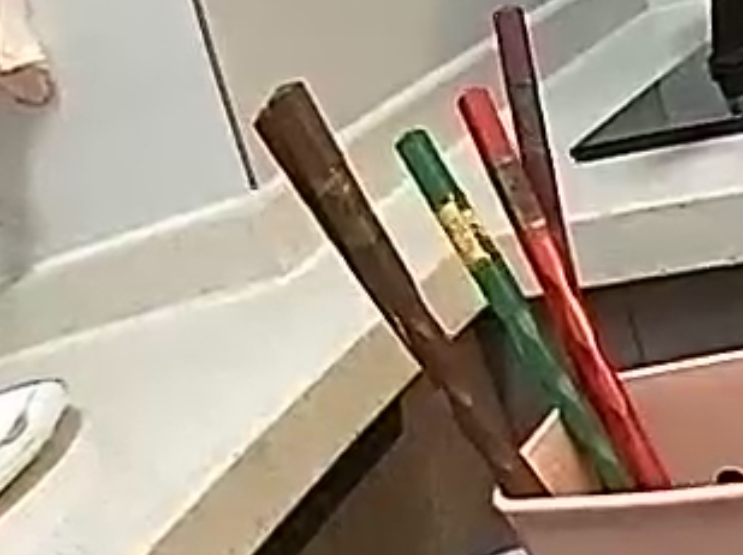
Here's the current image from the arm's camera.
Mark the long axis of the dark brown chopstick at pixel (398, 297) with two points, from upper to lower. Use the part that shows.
(267, 95) and (537, 498)

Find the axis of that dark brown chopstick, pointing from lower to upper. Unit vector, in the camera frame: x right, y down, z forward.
x=-0.57, y=-0.80, z=-0.19

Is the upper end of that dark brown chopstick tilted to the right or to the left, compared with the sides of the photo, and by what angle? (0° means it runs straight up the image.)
34° left

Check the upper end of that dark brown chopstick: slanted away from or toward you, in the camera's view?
toward

